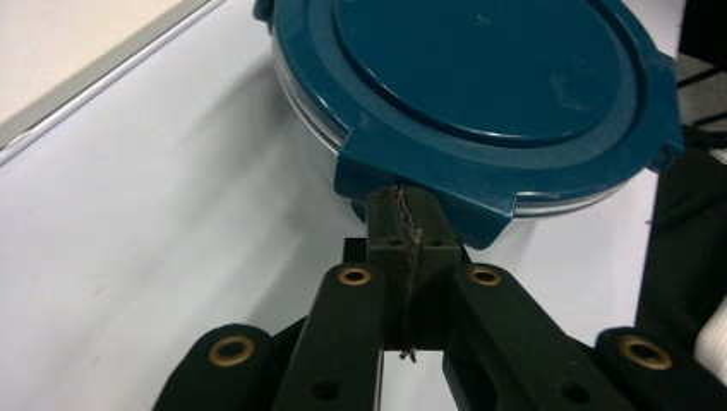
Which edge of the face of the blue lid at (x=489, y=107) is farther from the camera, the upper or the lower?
upper

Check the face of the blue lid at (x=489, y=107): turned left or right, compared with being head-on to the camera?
right

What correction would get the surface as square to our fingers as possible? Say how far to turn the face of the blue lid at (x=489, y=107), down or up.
turn it down by 40°

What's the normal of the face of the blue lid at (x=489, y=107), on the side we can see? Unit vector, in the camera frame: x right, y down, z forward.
[0.12, -0.39, -0.91]

